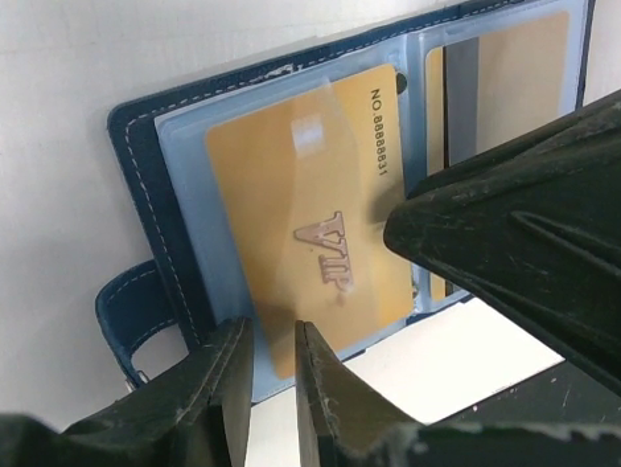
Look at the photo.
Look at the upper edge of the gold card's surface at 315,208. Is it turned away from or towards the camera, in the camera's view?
towards the camera
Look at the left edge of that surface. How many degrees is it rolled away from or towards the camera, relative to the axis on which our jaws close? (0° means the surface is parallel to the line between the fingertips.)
towards the camera by 28 degrees
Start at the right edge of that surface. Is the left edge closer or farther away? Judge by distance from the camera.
closer
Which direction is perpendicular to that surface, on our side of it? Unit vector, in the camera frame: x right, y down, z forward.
[0.49, 0.36, -0.79]
